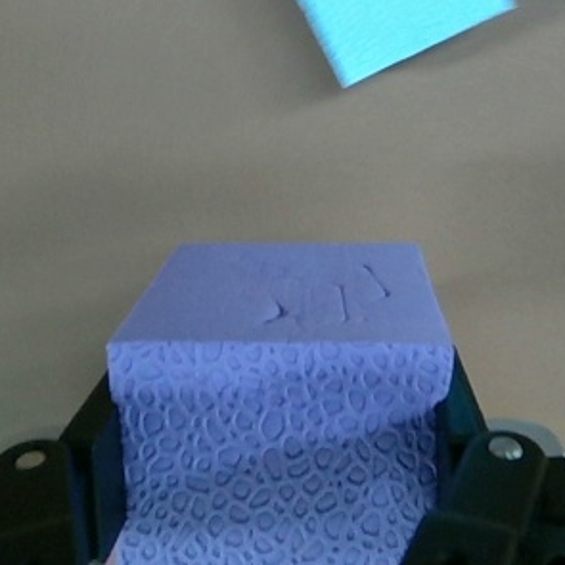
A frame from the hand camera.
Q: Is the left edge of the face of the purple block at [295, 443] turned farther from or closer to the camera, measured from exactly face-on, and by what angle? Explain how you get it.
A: Normal (right, down, forward): x=-0.09, y=0.37, z=-0.92
Result: farther by 5 degrees
